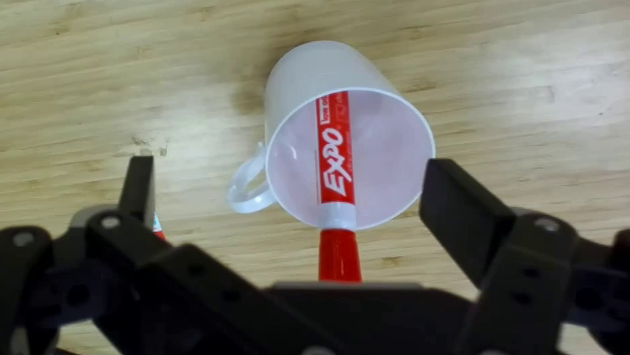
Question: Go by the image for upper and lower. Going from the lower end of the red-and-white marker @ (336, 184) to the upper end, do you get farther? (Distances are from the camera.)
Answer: Yes.

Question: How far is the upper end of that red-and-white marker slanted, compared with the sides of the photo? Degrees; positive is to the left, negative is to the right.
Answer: 3

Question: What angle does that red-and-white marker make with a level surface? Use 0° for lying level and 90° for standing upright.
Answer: 48°.

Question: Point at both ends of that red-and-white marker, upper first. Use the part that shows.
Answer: (332, 92) and (340, 281)

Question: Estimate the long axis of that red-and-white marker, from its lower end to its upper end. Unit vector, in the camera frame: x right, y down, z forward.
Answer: x=-0.01, y=-0.96, z=0.27

